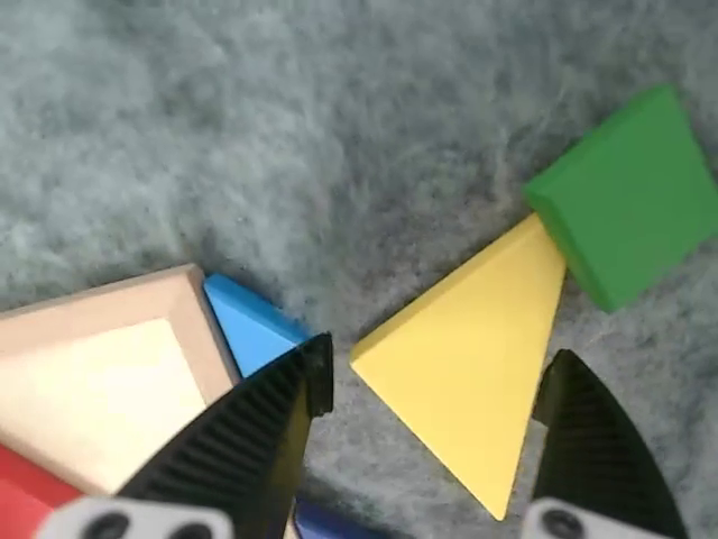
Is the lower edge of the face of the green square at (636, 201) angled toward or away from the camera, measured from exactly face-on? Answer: away
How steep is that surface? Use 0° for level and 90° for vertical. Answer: 1°
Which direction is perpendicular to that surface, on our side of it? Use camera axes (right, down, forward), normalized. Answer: (-0.05, 0.34, -0.94)
